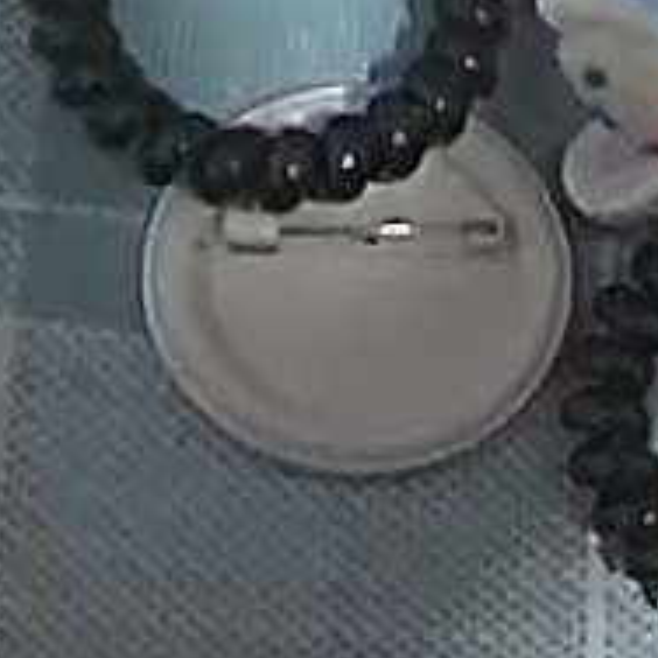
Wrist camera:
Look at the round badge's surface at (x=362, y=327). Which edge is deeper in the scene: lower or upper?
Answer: Upper
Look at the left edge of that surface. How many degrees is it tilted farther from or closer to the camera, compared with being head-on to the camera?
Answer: Closer by 6°
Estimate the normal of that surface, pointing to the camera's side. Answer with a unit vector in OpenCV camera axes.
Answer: (0.10, -0.21, -0.97)
